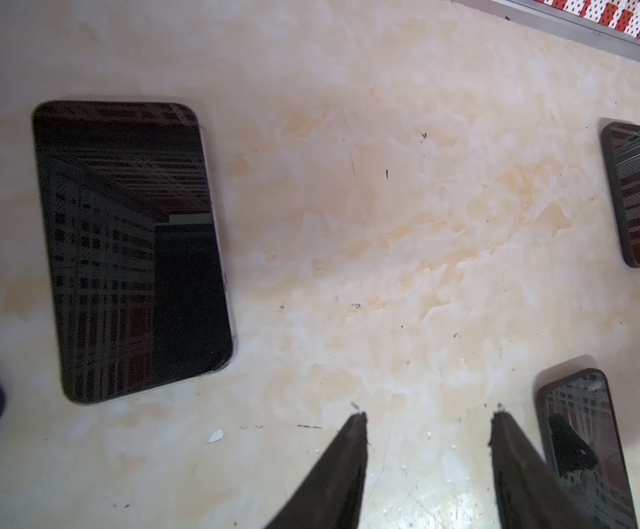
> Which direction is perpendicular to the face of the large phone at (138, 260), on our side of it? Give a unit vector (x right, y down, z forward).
x=0.04, y=-0.14, z=-0.99
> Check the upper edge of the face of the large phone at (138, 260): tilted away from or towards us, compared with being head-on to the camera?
away from us
